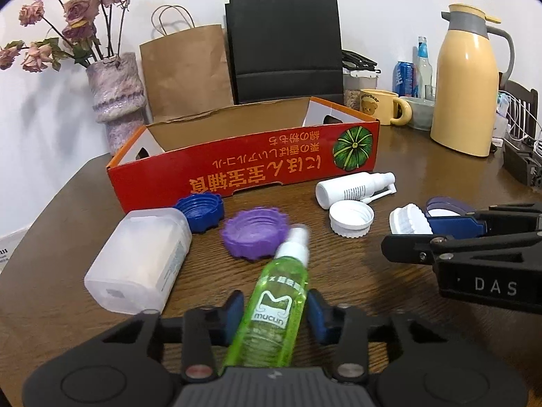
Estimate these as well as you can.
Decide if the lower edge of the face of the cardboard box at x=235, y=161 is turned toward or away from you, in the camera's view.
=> Away.
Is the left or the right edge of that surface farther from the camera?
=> Right.
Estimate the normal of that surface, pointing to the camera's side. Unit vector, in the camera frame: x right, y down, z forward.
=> [0.26, 0.52, -0.81]
